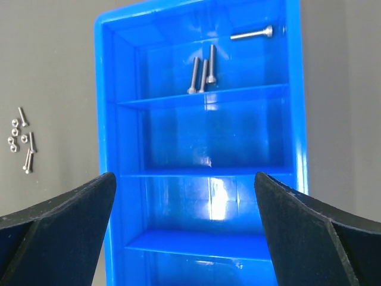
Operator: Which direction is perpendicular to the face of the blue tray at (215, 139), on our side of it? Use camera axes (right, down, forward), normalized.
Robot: [-0.29, 0.01, -0.96]
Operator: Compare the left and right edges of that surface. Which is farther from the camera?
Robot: left
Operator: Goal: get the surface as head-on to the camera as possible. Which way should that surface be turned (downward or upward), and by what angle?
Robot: 0°
